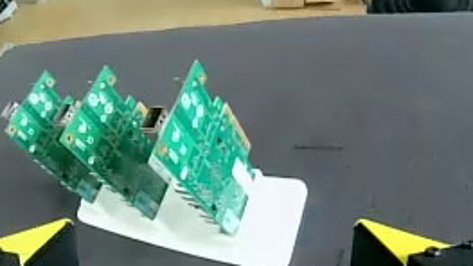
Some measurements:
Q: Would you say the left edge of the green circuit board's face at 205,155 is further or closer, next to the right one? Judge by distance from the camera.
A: Closer.
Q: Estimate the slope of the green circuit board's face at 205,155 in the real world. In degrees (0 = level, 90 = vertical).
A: 89 degrees.
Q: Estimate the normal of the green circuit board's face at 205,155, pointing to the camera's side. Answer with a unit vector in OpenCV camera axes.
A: [0.89, 0.02, -0.46]
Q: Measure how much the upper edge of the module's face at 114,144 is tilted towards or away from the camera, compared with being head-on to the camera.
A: Towards the camera by 5 degrees.
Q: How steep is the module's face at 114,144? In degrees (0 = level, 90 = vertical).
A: 90 degrees.
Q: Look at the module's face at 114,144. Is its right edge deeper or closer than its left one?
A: Deeper.
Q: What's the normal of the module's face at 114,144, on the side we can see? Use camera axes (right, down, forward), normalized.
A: [0.89, 0.03, -0.45]
